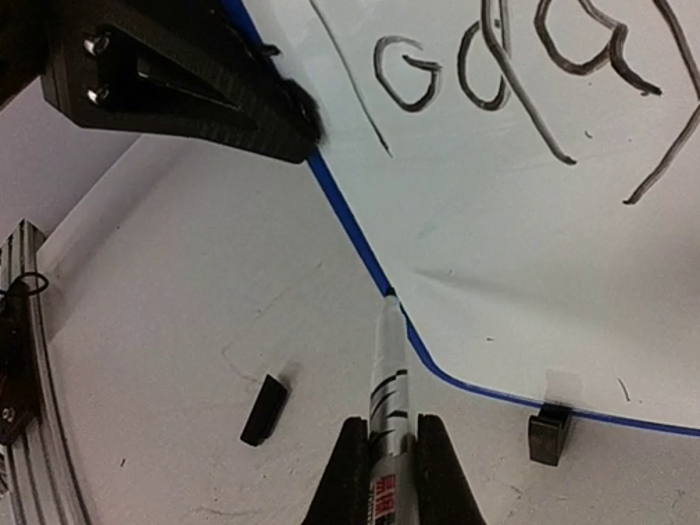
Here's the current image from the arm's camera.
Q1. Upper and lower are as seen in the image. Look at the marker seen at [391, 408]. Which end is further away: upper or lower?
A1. The upper end

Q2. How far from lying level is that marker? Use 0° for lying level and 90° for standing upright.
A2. 31°

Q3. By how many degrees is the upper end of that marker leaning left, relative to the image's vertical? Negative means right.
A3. 0

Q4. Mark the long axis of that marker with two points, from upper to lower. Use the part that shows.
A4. [392, 292] and [390, 524]

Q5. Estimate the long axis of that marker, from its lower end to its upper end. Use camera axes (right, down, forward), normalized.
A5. (0.09, -0.44, 0.89)

